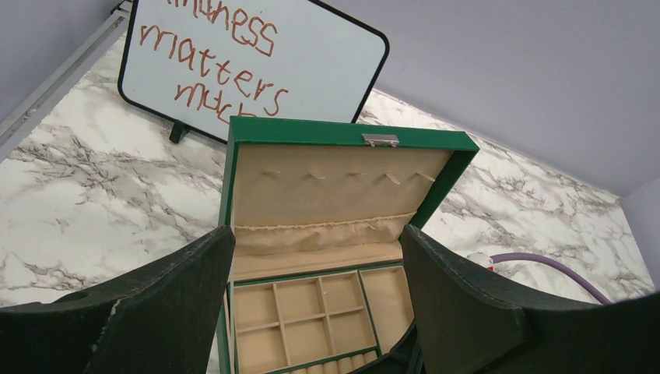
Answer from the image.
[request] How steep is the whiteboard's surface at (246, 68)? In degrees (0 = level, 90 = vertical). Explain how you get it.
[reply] Normal (right, down, forward): (-0.02, 0.38, -0.92)
Up: (0.36, -0.50, -0.79)
Result: 58°.
